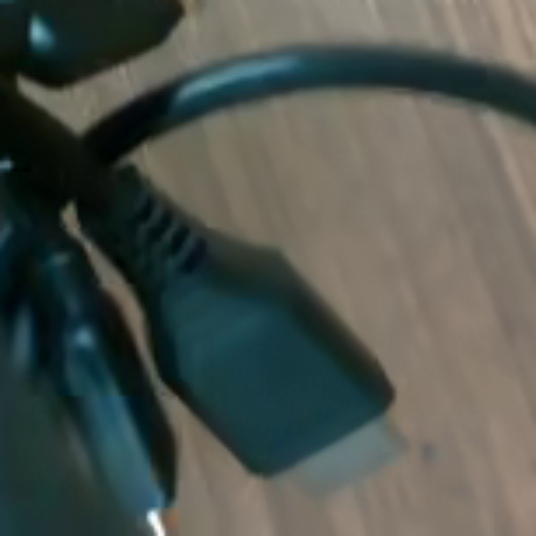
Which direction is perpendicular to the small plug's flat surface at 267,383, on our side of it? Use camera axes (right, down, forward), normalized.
[0.31, 0.46, -0.83]
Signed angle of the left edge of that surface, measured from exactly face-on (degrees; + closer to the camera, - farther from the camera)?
21
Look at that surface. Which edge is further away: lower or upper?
The lower edge.
